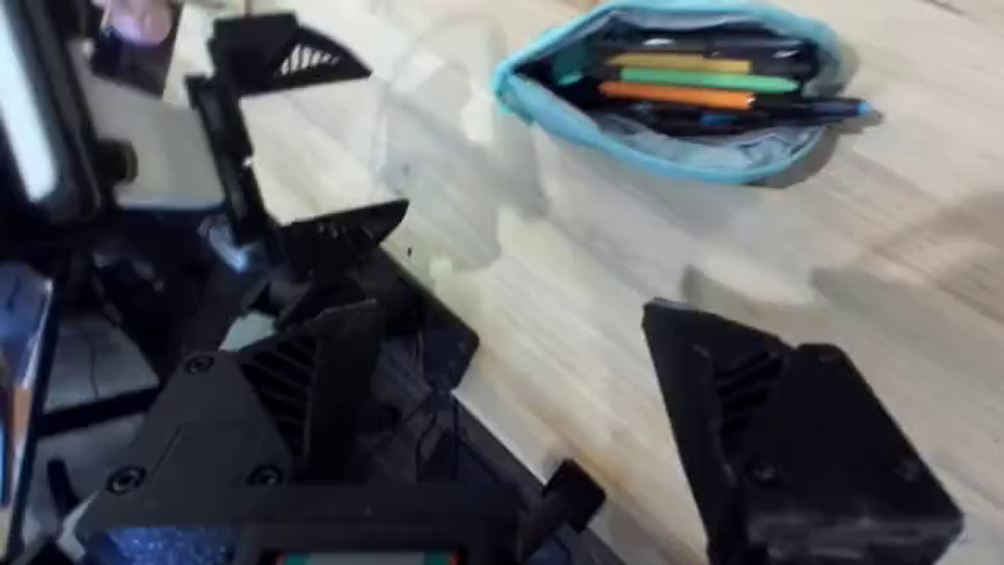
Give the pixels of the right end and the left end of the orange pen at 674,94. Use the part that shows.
753,101 and 599,87
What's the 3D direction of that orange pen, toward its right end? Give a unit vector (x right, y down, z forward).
[0.70, 0.29, -0.65]
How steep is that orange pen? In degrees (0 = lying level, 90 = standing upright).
9 deg
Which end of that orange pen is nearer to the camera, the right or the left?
right
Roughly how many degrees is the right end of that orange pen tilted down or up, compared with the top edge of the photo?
down by 5 deg
